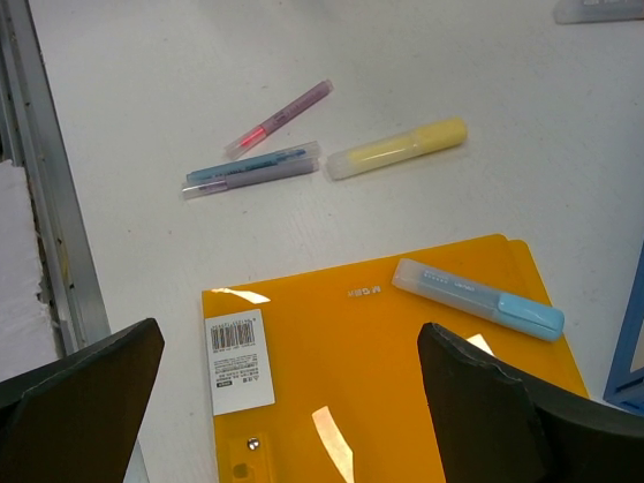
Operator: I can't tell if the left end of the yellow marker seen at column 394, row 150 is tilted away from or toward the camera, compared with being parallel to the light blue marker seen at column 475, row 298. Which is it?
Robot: Toward.
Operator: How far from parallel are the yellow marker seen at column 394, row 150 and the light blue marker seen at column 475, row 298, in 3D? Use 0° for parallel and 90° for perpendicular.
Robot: 39 deg.
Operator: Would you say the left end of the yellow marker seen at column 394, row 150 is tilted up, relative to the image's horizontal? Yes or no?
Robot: No.
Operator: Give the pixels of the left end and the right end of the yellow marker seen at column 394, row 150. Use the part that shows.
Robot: column 326, row 171 and column 466, row 127
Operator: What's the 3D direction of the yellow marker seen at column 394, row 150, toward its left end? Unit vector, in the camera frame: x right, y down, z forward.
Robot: (-0.96, 0.29, 0.02)
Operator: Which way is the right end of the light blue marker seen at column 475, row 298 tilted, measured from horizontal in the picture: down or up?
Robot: Down.
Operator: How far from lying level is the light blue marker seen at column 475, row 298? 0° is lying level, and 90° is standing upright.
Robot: 1 deg.
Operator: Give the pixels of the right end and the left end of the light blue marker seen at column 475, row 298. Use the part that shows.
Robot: column 564, row 329 and column 395, row 270
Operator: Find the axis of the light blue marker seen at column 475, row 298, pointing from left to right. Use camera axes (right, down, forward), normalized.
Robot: (0.90, 0.31, -0.29)
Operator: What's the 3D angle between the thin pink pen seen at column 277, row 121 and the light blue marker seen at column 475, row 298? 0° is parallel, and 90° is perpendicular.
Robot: 65 deg.
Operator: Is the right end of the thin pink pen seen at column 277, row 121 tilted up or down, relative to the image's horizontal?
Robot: Up.
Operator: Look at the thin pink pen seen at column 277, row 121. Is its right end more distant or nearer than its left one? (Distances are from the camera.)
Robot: More distant.
